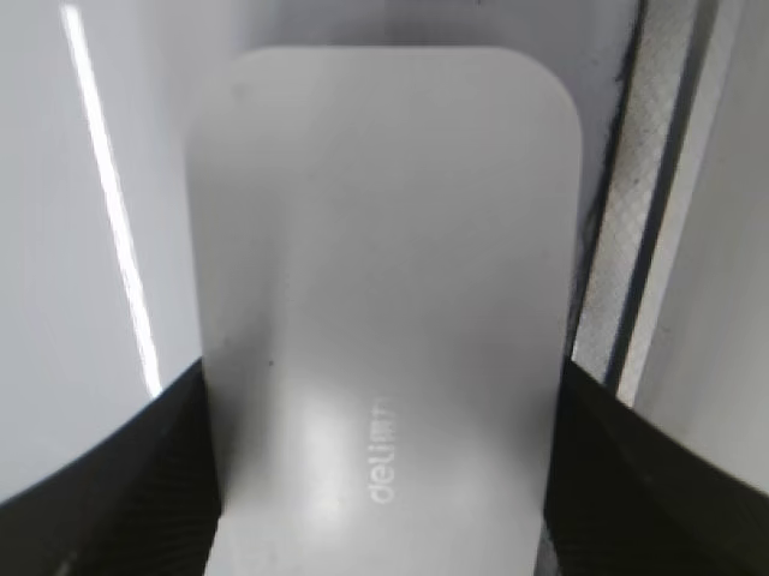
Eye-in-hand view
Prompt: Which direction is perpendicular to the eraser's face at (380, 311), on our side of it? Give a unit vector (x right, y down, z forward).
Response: (0.00, 0.28, -0.96)

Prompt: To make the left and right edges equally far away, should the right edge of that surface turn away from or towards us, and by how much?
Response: 0 deg

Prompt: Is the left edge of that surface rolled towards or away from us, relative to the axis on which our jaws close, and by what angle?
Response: away from us by 1 deg

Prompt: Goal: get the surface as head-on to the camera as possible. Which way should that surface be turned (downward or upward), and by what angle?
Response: turn it upward by 18 deg

